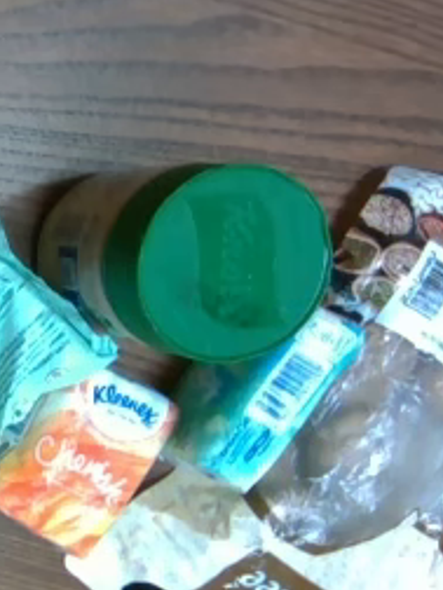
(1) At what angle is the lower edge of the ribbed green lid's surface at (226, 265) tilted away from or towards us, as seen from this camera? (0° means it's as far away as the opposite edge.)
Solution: 7 degrees away.
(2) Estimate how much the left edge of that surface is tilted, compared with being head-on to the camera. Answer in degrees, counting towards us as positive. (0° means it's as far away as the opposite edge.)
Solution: 33
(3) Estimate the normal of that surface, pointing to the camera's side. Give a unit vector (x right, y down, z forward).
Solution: [0.54, 0.13, -0.83]
